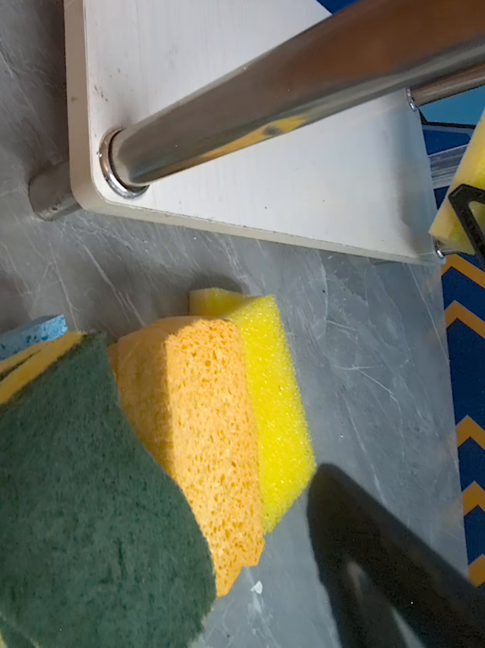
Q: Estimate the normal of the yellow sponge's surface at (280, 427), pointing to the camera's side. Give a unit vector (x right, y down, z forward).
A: [0.84, -0.03, -0.54]
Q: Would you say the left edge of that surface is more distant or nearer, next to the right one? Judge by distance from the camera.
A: Nearer
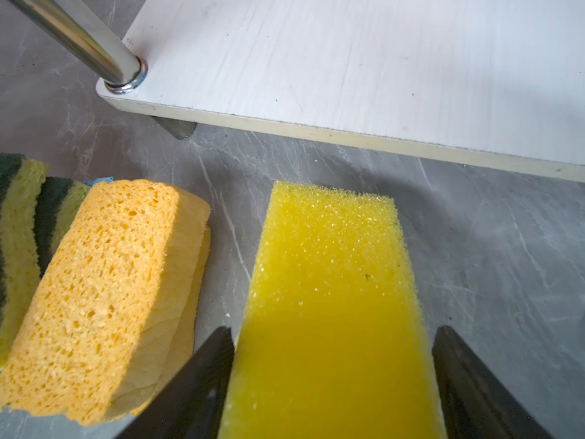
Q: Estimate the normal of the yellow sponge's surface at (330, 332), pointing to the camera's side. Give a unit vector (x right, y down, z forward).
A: [0.02, -0.69, -0.73]
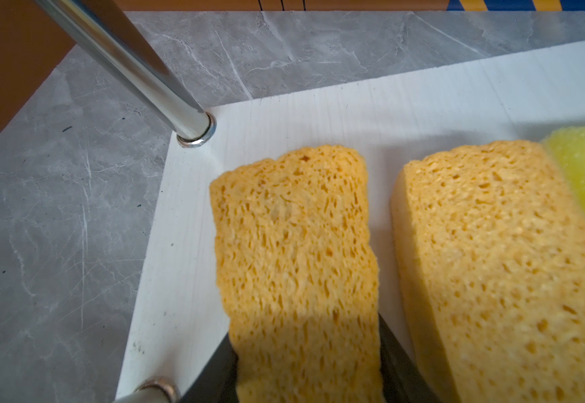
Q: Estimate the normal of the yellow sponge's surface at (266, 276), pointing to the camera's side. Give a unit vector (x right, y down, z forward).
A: [-0.13, -0.18, -0.97]
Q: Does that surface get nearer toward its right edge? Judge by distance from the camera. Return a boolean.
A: True
